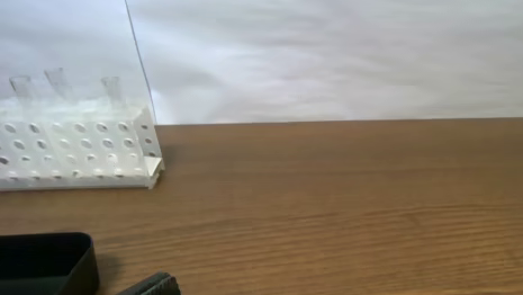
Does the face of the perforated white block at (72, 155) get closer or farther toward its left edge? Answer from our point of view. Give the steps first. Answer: Normal (right, down, forward): [-0.12, 0.40, -0.91]
Result: farther
